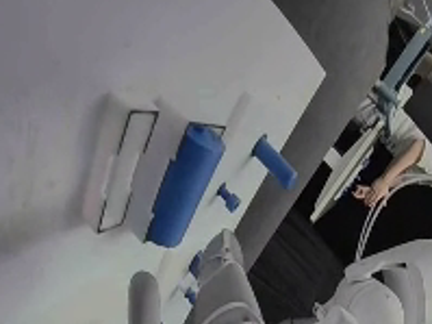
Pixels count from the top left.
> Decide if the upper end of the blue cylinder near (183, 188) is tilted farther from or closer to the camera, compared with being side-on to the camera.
closer
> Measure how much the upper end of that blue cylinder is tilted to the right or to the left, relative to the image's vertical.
right by 24 deg
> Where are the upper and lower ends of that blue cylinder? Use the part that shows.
(210, 129) and (157, 246)
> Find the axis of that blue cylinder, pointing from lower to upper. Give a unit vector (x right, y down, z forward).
x=0.50, y=-0.80, z=-0.32
